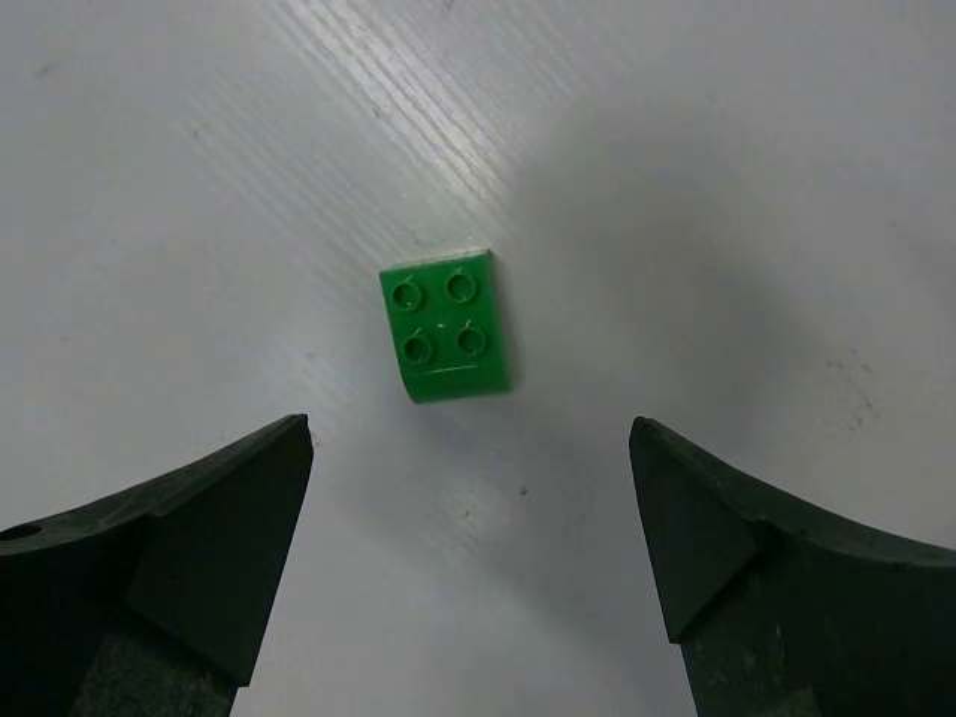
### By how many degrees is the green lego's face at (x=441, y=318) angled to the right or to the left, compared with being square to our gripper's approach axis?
Left by 6°.

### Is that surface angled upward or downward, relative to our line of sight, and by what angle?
Down by 13°.

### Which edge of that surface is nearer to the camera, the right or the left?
Right.

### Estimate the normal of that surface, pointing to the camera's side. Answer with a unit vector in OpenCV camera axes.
(-0.11, 0.29, -0.95)

